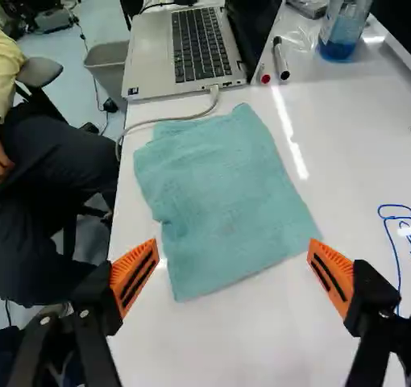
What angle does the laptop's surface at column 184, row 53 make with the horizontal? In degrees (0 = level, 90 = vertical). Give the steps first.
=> Normal (right, down, forward): [-0.15, -0.45, -0.88]
Up: [-0.15, -0.46, -0.87]
Result: 1 degree
